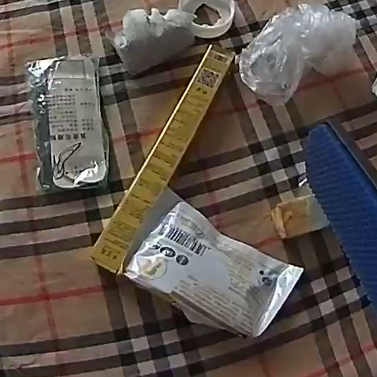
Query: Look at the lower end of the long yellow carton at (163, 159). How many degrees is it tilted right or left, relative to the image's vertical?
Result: left by 30 degrees
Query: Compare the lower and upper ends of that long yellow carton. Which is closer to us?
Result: lower
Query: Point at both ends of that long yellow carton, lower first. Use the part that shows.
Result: (98, 266) and (224, 48)
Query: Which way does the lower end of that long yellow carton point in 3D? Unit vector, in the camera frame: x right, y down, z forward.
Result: x=-0.44, y=0.84, z=-0.31
